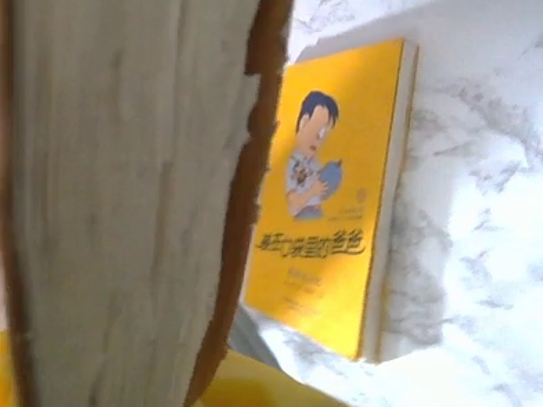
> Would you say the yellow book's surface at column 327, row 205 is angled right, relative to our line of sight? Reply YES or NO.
NO
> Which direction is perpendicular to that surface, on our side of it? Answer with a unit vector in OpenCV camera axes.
x=-0.84, y=-0.14, z=-0.53
